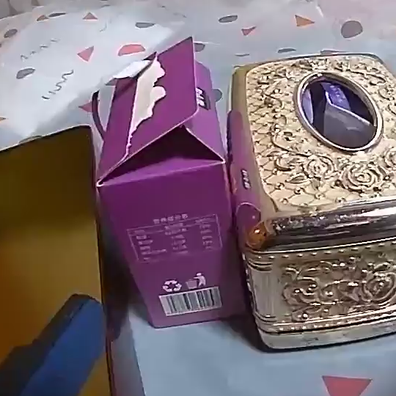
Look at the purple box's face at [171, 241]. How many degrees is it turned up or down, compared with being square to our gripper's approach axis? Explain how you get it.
Normal (right, down, forward): [0.10, 0.63, -0.77]
Fingers: [0.18, -0.33, 0.93]
Result: Down by 21 deg
